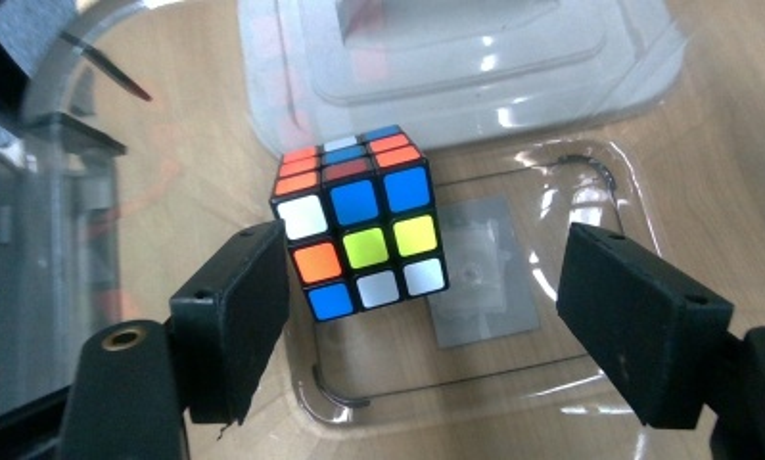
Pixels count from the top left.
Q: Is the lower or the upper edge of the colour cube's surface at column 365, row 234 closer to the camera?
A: Upper.
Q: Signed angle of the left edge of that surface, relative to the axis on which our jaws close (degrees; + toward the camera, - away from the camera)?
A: 7
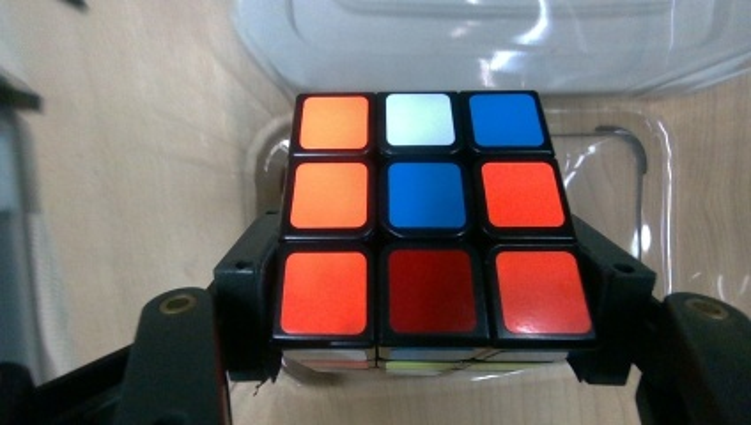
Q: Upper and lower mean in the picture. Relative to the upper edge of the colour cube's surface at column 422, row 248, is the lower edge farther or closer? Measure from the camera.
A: Closer.
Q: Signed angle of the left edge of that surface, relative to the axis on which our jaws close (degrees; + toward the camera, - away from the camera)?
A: -1
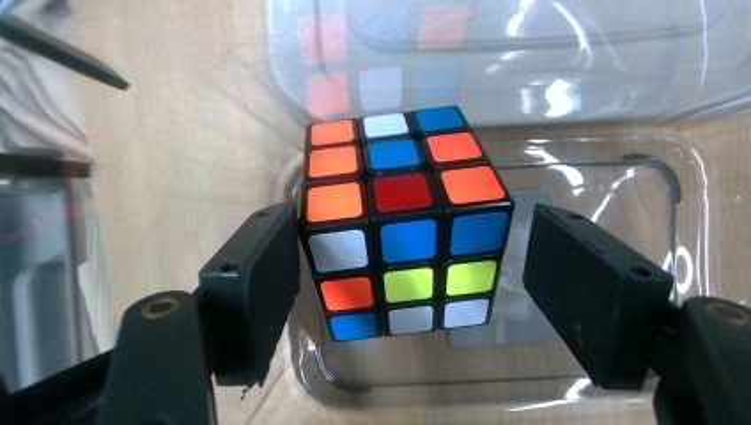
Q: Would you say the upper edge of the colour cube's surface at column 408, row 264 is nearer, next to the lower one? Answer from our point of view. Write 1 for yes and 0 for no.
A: 1
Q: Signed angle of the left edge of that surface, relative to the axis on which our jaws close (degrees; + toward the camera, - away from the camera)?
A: 4
